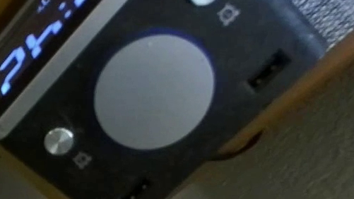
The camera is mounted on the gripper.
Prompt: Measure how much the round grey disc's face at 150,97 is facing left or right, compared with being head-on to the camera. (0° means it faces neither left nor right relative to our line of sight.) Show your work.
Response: Normal (right, down, forward): [0.25, 0.30, -0.92]
Result: right by 13 degrees

